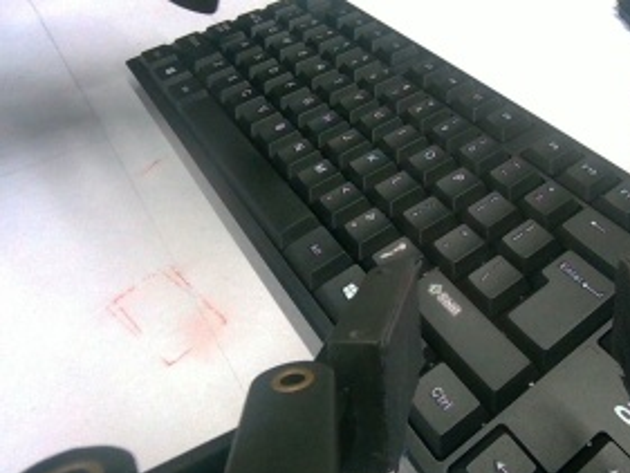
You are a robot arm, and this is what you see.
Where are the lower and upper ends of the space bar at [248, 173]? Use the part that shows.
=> [300, 237] and [190, 101]
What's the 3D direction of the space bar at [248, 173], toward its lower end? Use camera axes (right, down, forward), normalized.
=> [0.43, 0.54, -0.72]
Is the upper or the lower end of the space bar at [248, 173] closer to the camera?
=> the lower end
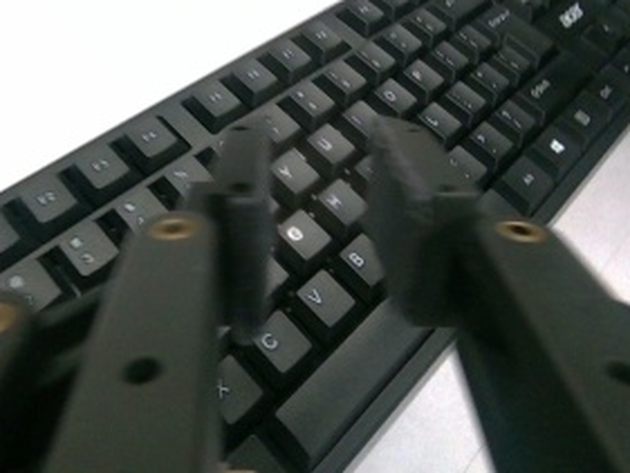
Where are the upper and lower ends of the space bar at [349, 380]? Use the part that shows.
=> [409, 314] and [285, 449]
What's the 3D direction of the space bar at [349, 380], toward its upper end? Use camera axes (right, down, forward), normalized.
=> [0.68, -0.58, 0.45]
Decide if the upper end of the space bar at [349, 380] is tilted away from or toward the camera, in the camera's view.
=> away
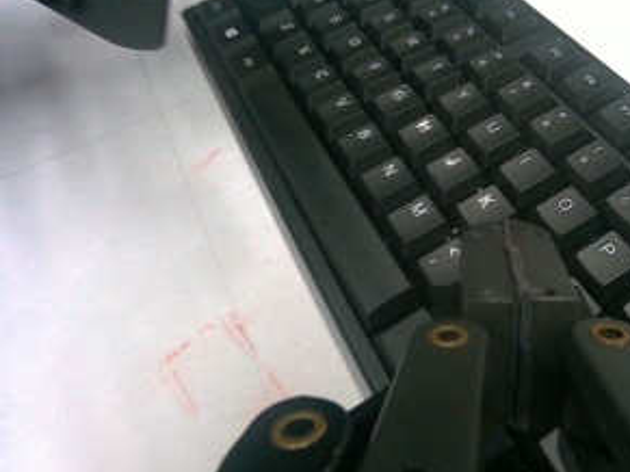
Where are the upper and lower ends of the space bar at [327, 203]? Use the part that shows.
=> [253, 74] and [393, 320]
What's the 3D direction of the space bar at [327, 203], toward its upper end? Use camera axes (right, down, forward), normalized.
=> [-0.36, -0.71, 0.60]
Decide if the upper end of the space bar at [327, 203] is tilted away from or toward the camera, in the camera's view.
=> away
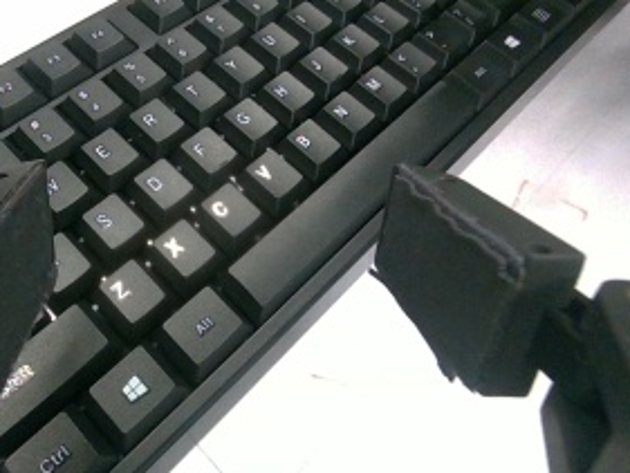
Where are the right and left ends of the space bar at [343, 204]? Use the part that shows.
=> [466, 87] and [237, 304]
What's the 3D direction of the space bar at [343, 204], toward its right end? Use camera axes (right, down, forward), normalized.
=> [0.60, -0.59, 0.53]
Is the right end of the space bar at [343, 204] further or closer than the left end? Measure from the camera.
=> further
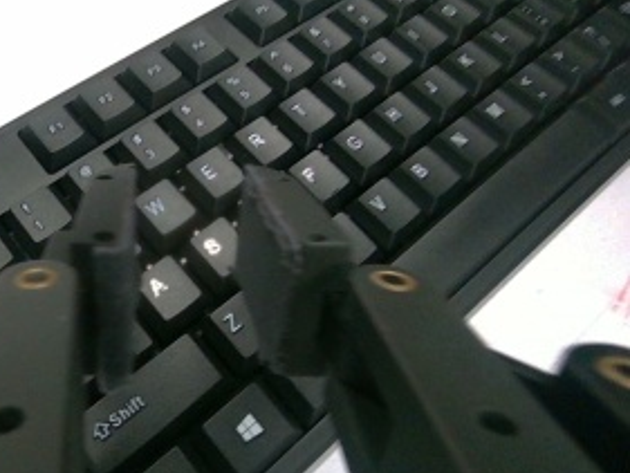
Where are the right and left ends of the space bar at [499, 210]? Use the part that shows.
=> [598, 119] and [418, 285]
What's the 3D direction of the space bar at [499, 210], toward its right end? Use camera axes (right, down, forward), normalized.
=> [0.65, -0.55, 0.52]
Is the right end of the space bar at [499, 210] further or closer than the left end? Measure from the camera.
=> further
